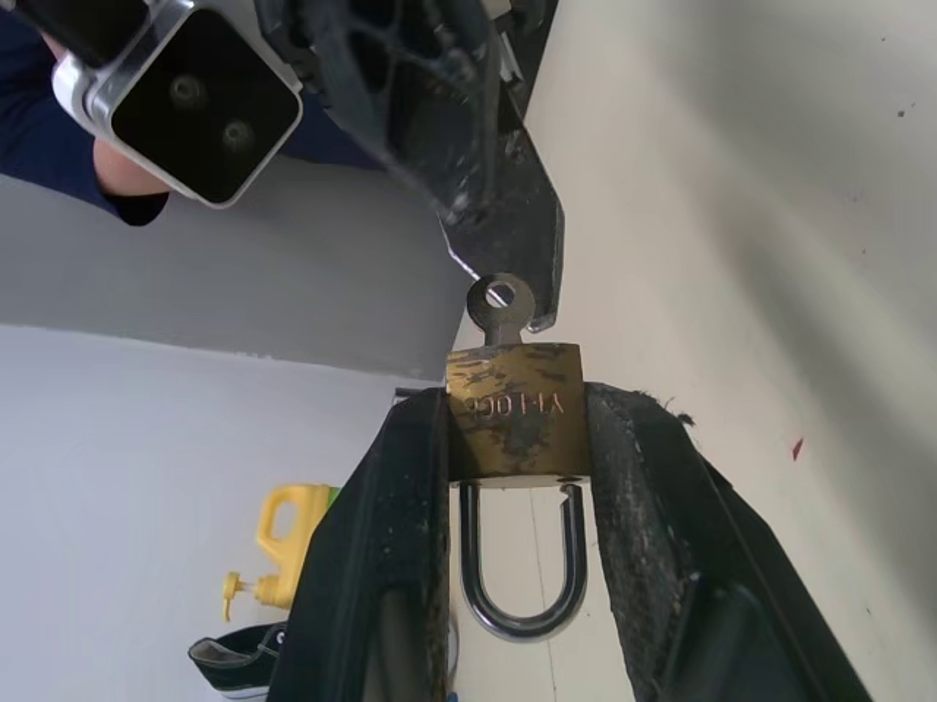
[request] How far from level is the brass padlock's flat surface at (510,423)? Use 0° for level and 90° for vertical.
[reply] 63°.
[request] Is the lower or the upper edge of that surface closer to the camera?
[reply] Lower.
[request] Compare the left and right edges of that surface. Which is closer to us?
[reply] Right.
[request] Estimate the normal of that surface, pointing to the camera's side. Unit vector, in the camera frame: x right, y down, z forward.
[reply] [-0.25, -0.35, -0.90]
